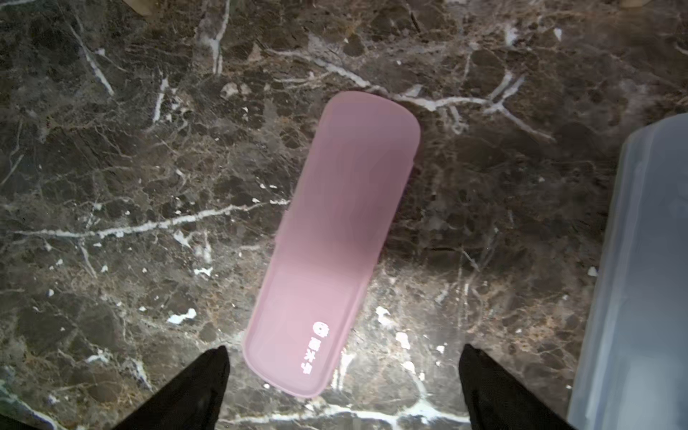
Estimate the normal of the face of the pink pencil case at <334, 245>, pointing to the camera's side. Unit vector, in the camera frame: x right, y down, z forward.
[-0.15, -0.03, -0.99]
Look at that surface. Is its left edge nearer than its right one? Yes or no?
No
